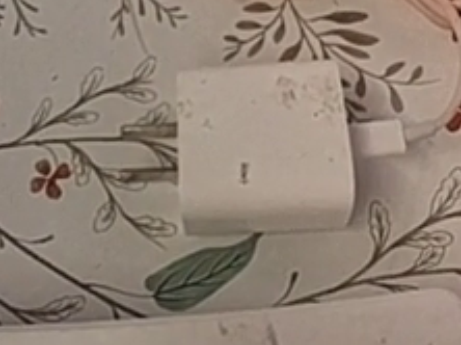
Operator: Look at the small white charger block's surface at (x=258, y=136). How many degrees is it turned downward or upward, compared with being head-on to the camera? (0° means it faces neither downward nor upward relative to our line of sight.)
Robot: Up by 26°
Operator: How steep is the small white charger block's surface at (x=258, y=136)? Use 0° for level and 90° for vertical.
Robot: 1°
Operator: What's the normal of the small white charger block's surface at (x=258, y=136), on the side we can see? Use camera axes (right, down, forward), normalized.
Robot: (-0.02, -0.40, -0.92)
